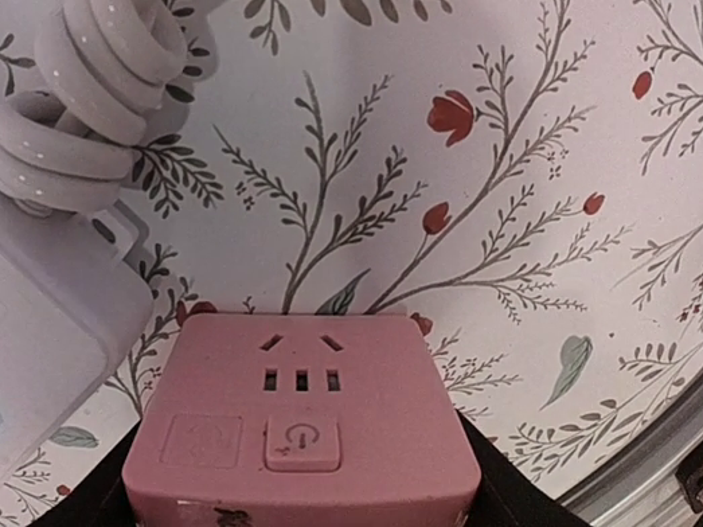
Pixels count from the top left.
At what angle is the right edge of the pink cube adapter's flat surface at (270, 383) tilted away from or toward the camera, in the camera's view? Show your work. Normal (right, down, forward): [0.08, -0.91, -0.40]
Result: 1° away
